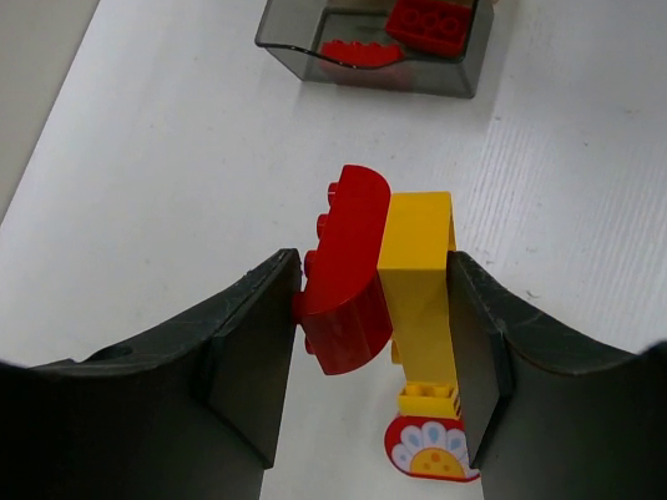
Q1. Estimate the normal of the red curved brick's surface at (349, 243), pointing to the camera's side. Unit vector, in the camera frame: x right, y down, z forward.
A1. [-0.22, -0.66, -0.72]

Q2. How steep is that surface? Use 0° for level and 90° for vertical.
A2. 34°

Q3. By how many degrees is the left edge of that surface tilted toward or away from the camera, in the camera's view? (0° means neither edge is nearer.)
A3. 15° away

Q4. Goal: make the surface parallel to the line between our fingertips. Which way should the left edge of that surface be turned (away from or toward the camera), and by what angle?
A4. turn it 7° toward the camera

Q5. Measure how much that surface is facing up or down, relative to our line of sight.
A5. 43° up

